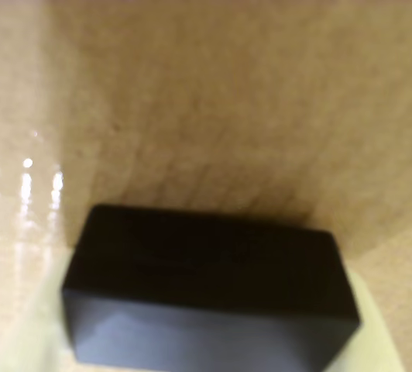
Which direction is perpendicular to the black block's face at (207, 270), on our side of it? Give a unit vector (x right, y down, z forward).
(0.13, -0.74, -0.66)
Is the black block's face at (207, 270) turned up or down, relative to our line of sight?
Up.
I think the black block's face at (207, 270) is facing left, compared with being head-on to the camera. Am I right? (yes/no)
No.
